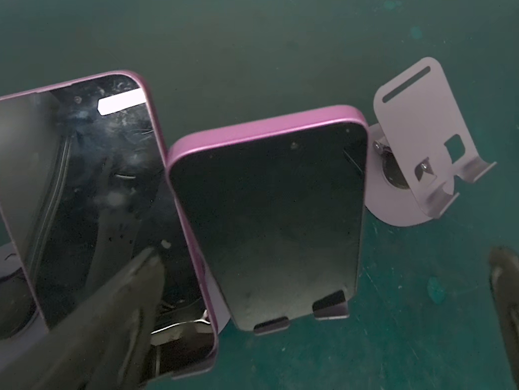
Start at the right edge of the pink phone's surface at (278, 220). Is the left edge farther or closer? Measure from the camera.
closer

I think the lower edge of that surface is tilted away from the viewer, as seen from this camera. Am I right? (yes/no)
yes

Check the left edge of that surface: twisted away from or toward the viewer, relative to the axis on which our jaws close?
toward

